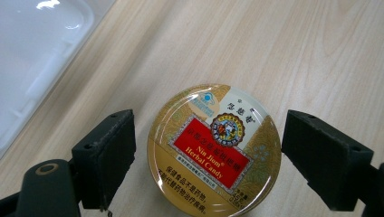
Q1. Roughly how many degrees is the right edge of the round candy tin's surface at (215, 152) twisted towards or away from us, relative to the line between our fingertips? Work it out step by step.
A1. Normal (right, down, forward): [0.02, -0.24, -0.97]
Line between the fingertips: [1.00, 0.00, 0.00]
Result: 1 degree away

